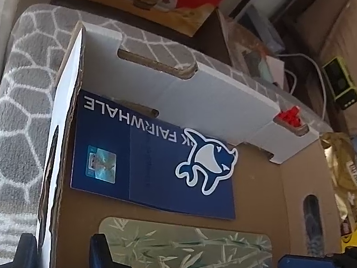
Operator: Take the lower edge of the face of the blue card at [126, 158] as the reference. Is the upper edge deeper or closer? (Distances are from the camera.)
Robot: Deeper.
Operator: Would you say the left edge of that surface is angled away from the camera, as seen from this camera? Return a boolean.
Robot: False
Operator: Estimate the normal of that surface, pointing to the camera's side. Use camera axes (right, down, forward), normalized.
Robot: [0.68, -0.43, -0.60]
